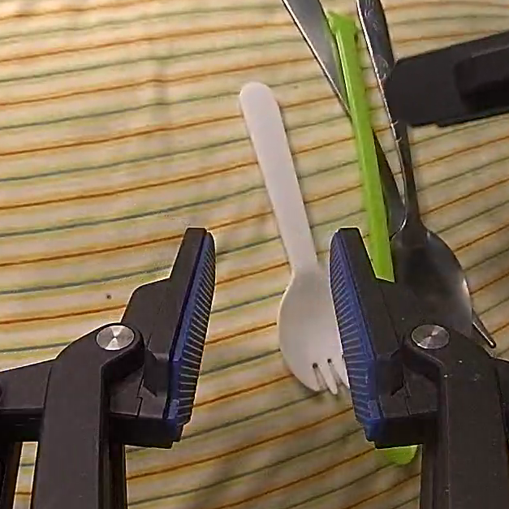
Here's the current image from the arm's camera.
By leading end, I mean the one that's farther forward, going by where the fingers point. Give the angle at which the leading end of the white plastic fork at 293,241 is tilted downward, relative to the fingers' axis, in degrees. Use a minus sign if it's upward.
-48
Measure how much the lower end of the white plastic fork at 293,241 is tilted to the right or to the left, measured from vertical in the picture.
right by 12°
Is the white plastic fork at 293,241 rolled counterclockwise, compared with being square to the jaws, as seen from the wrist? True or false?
true
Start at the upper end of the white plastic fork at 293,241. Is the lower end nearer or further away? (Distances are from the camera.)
nearer
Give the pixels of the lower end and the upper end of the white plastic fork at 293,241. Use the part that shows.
328,400 and 259,80
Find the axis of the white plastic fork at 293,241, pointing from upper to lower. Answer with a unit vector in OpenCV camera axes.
[0.18, 0.97, -0.18]
